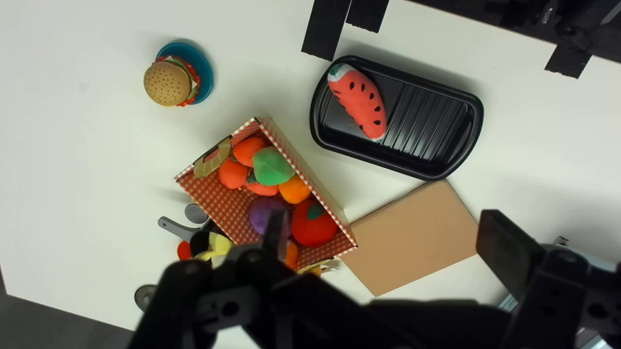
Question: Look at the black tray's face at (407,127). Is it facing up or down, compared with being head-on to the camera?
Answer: Down

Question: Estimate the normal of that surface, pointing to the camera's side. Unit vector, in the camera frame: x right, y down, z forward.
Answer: (-0.15, 0.47, -0.87)

